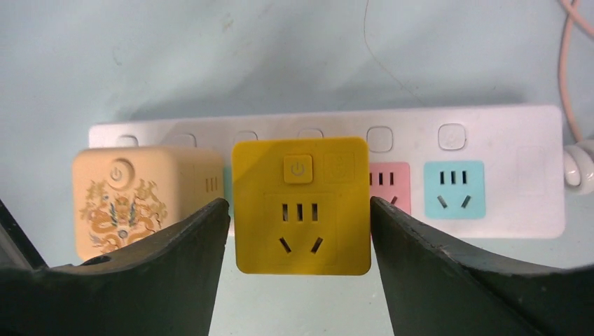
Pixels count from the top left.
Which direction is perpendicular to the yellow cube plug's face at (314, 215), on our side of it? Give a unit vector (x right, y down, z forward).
x=-0.12, y=-0.03, z=-0.99
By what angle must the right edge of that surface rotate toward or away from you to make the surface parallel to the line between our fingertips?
turn it 6 degrees away from me
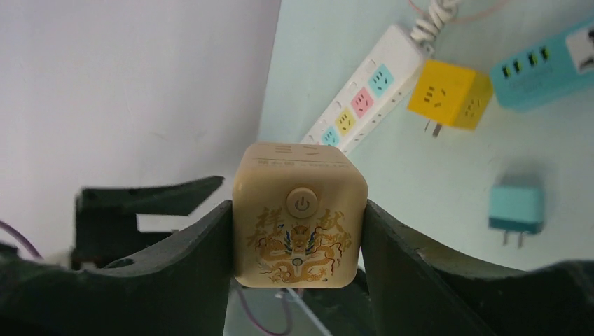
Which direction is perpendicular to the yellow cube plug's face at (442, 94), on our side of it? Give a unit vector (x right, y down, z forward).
x=-0.80, y=0.00, z=-0.60
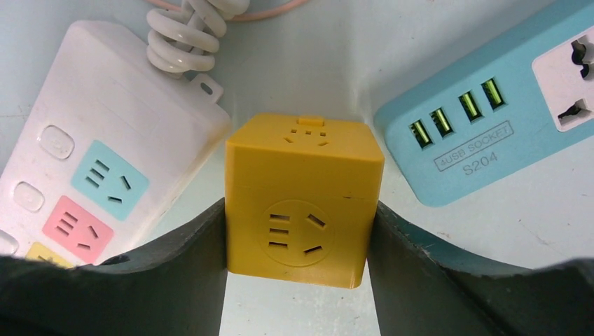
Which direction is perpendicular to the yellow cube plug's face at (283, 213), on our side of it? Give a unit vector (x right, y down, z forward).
x=-0.08, y=0.31, z=-0.95
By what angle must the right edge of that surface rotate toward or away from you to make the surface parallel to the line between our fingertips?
turn it 4 degrees away from me
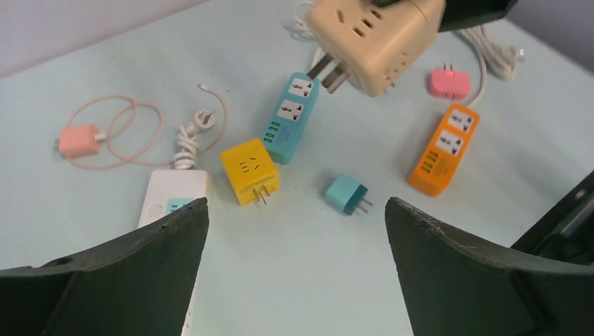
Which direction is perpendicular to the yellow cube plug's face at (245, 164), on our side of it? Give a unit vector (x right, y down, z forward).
x=0.03, y=-0.48, z=-0.88
